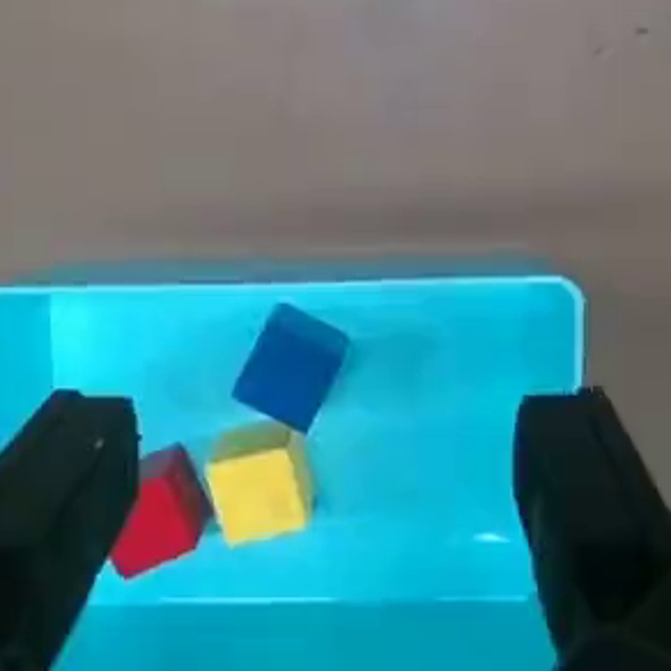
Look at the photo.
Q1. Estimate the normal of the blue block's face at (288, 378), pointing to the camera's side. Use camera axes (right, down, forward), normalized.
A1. x=-0.09, y=0.17, z=-0.98

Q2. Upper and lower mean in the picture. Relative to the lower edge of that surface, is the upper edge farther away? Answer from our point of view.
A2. No.

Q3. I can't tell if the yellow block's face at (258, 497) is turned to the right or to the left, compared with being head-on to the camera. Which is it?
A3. Left.

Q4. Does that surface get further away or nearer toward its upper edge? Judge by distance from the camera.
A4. Nearer.

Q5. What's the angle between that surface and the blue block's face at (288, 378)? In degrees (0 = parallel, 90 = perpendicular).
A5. 8°.

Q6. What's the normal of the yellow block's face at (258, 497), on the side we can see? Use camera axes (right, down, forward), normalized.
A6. x=-0.10, y=0.31, z=-0.95

